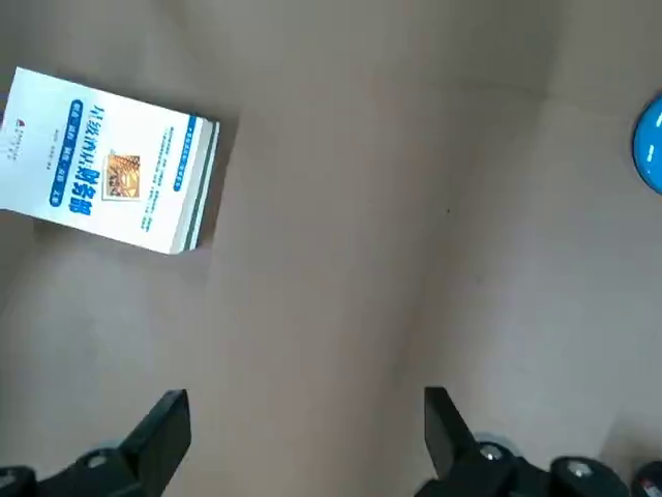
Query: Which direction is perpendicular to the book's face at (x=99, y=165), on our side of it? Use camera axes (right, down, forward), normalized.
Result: x=-0.04, y=0.07, z=-1.00
